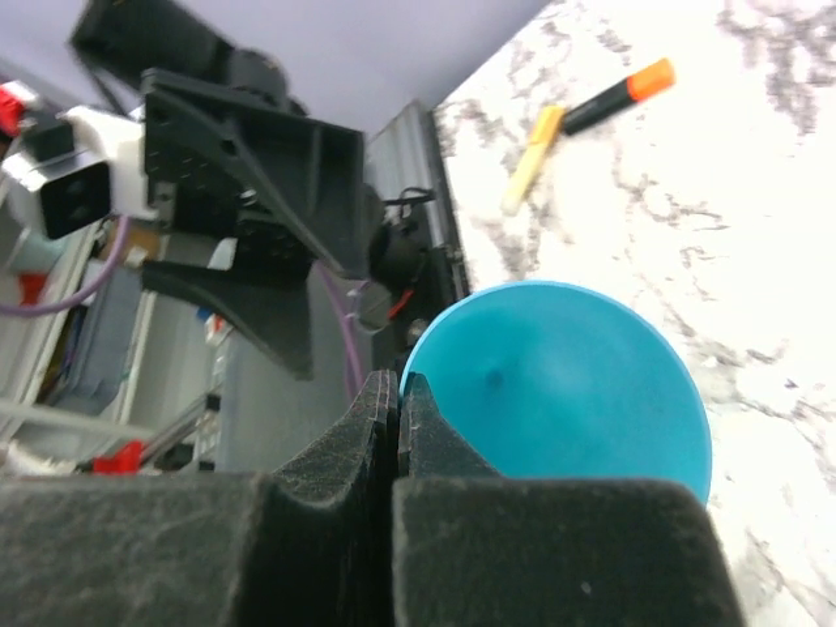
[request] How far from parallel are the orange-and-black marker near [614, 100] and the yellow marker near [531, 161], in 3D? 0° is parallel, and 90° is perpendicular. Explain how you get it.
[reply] Ends: right [673, 70]; left [560, 128]
Axis, left to right (right, down, forward): (0.70, -0.22, -0.68)
Other ends: upper [557, 105]; lower [506, 213]
Other axis, lower to upper: (0.43, -0.90, -0.10)
Result: 56°
